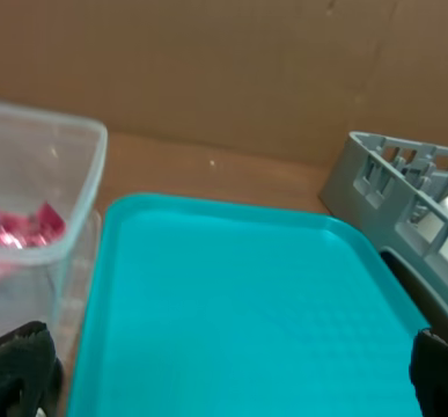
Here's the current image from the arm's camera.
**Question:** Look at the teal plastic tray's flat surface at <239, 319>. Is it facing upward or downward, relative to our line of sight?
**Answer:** Up.

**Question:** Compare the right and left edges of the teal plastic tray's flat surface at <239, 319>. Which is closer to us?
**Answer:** Left.

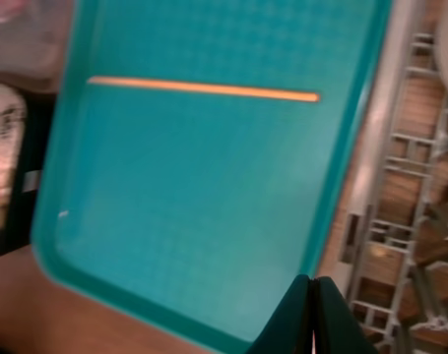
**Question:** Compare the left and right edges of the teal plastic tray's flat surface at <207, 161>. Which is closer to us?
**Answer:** Right.

